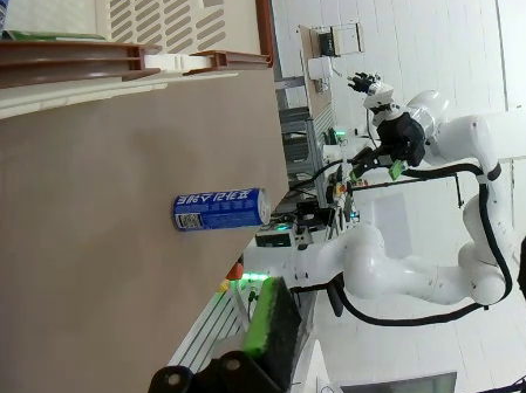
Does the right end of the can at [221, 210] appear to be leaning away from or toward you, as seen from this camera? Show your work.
Ends: right [269, 205]; left [173, 214]
Axis, left to right (right, down, forward): [0.95, -0.10, -0.29]
Result: Toward.

